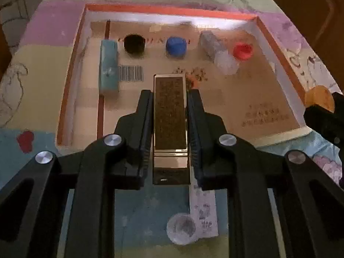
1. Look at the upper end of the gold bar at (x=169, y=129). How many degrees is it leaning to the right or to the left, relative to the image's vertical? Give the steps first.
Ends: upper (x=169, y=74); lower (x=169, y=184)
Result: 0°
